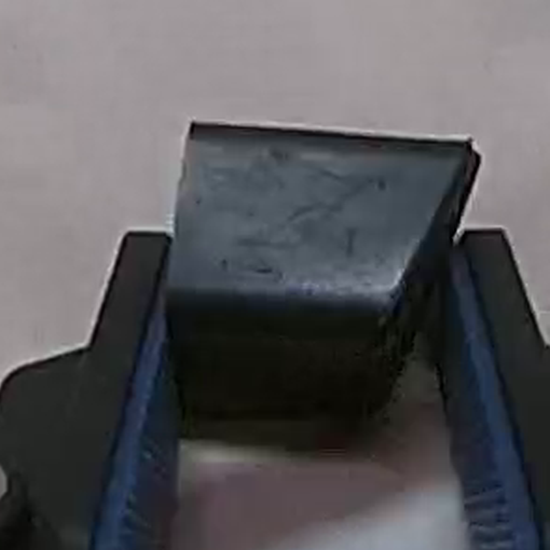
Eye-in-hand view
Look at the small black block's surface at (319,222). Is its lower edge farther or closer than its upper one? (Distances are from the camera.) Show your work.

Normal (right, down, forward): (-0.04, -0.42, -0.91)
Result: Closer

